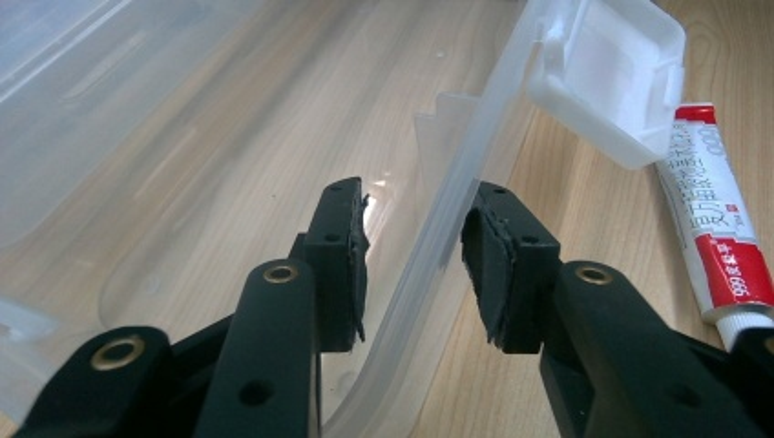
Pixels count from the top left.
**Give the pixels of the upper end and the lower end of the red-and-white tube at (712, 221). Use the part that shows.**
(682, 104) and (746, 348)

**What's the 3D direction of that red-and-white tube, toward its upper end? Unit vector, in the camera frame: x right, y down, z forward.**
(0.25, -0.80, 0.55)

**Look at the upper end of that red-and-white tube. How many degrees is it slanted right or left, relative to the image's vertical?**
15 degrees left

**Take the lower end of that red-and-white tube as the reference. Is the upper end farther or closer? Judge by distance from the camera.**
farther

